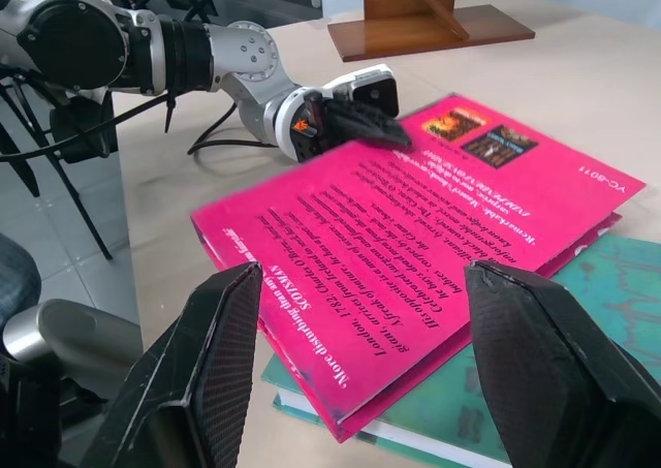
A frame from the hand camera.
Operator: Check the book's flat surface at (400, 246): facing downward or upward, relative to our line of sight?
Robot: Up.
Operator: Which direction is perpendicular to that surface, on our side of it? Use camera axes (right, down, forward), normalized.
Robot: x=-0.08, y=-0.72, z=-0.69
